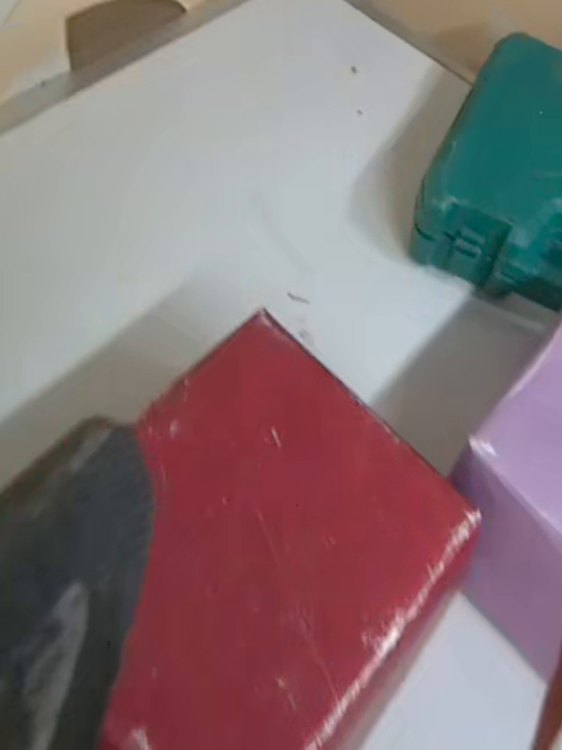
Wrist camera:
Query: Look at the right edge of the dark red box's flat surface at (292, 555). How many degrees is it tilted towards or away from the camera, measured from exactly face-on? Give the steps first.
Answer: Normal (right, down, forward): x=0.11, y=-0.52, z=-0.84
Result: 8 degrees away from the camera
